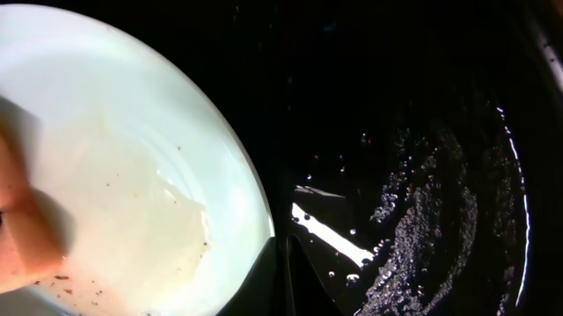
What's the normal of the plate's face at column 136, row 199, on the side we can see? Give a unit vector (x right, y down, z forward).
x=-0.16, y=0.28, z=-0.95
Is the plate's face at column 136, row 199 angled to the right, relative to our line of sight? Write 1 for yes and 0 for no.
0
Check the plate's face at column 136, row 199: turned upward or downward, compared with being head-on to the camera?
downward
